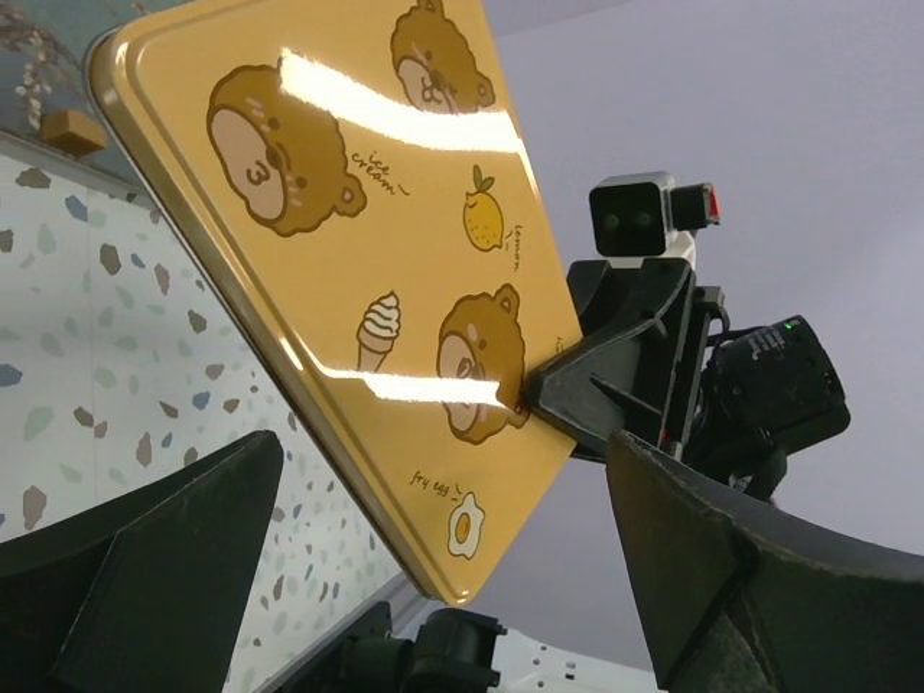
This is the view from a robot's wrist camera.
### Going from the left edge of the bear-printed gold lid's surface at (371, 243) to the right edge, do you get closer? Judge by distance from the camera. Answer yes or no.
No.

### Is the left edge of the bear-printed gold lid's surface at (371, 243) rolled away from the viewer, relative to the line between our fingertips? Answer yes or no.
No.

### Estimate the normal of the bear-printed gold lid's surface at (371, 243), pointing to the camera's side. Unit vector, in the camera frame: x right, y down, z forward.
[0.73, 0.07, -0.68]

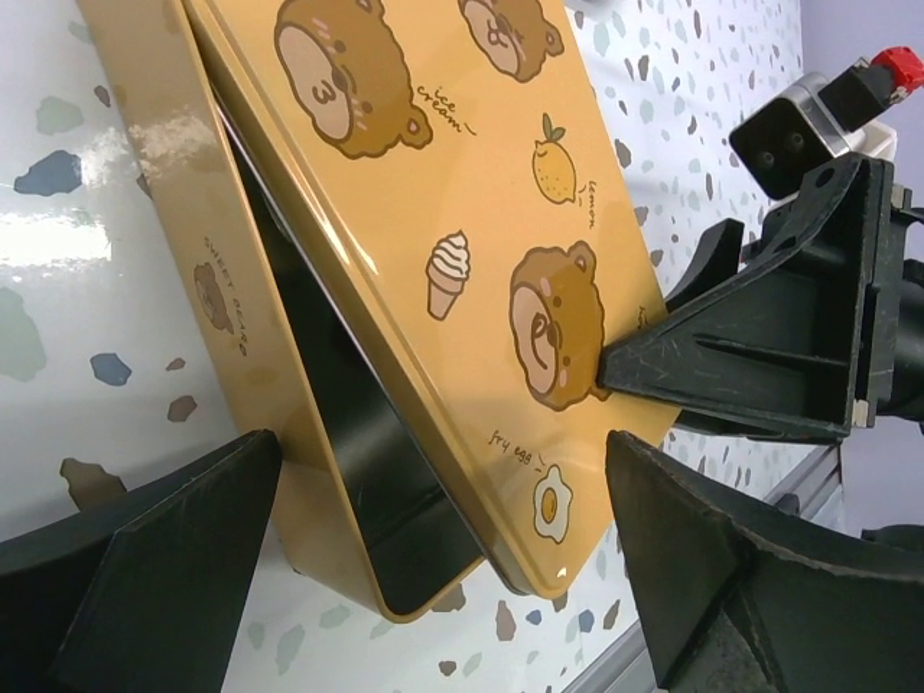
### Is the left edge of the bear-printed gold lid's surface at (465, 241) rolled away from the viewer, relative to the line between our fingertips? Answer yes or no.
No.

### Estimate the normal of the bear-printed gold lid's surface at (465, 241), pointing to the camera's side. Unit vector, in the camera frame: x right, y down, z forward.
[0.66, -0.07, -0.75]

